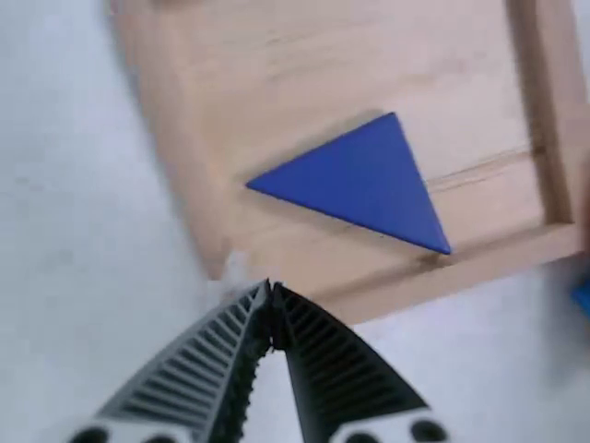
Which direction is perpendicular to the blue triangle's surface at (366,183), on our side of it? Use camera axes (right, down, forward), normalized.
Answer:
x=-0.01, y=0.17, z=-0.98
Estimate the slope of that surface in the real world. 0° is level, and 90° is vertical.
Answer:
1°.
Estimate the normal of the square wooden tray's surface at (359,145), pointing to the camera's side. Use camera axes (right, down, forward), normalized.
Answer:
x=-0.03, y=0.20, z=-0.98
